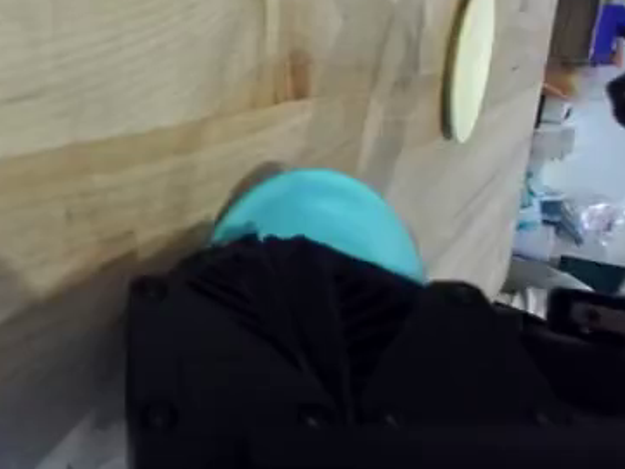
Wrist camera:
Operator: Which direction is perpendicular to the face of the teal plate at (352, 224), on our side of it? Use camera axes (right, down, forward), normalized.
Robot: [0.69, 0.00, -0.73]
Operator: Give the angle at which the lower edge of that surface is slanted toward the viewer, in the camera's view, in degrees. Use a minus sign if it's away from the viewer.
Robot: 1
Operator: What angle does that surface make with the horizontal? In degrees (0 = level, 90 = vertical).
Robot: 29°
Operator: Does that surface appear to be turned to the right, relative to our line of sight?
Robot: Yes
